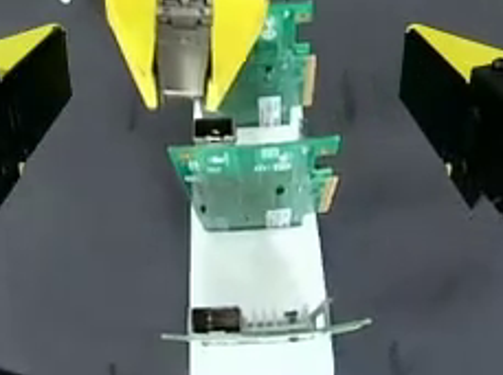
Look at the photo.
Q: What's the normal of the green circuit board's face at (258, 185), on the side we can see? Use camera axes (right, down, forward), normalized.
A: [0.06, 0.93, -0.36]
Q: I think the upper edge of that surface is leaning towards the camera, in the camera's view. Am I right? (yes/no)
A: Yes
